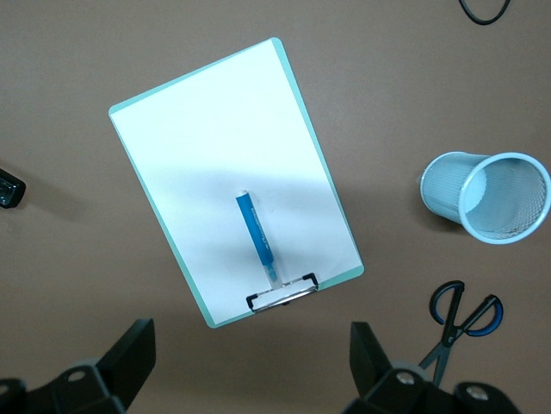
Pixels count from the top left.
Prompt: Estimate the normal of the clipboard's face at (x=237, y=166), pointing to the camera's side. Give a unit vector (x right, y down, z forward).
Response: [-0.02, 0.18, -0.98]

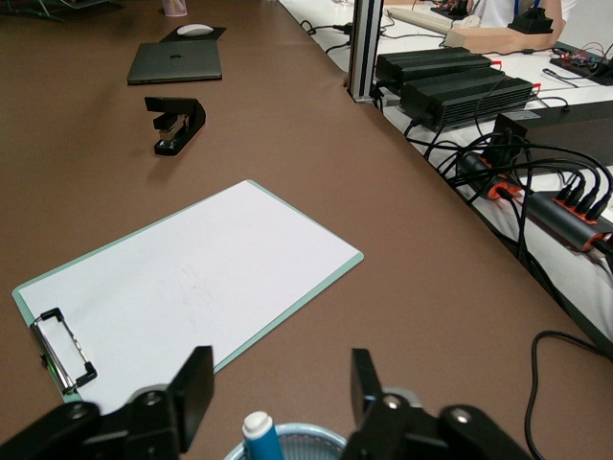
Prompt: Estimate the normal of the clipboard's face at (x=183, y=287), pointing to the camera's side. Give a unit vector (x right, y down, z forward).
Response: [0.02, -0.76, -0.65]

